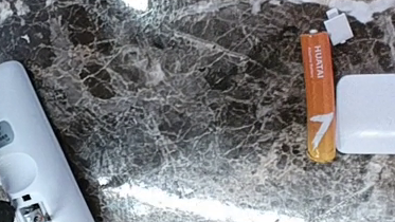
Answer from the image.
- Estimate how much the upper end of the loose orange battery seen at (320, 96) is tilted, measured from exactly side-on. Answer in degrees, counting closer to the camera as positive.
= 10
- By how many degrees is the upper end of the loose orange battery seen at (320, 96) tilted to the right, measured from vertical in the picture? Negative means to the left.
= -3
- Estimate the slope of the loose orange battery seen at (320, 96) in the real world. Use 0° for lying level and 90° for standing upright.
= 1 degree
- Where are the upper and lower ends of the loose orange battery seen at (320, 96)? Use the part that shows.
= (314, 30) and (321, 163)
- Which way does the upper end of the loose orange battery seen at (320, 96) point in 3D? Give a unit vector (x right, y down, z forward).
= (-0.10, -0.98, -0.18)
